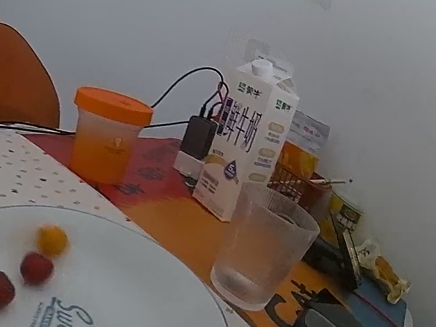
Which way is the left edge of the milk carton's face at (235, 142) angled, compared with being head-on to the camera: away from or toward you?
away from me
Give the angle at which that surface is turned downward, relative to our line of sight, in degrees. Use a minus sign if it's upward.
-9
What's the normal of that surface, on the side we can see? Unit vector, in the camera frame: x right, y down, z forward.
[-0.64, -0.09, -0.76]
